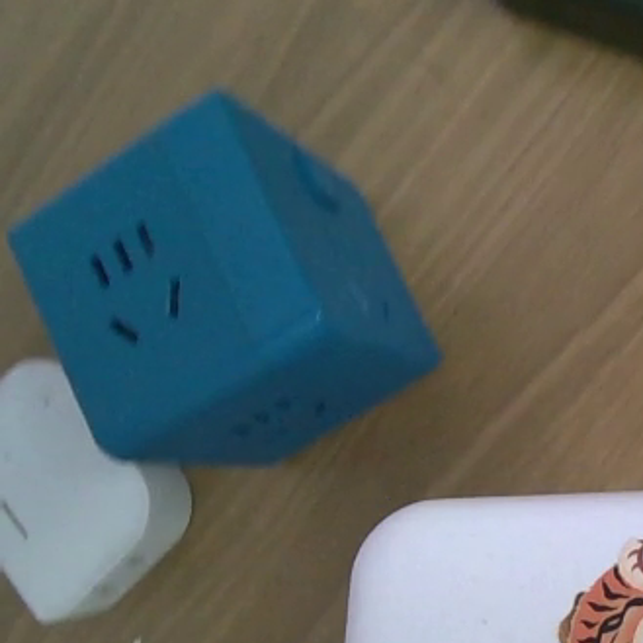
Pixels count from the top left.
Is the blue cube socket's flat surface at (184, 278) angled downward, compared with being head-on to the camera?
nope
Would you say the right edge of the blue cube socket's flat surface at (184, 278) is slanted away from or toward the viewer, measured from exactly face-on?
toward the viewer
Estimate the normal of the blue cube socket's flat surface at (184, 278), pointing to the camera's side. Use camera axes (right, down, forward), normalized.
(-0.52, -0.16, -0.84)
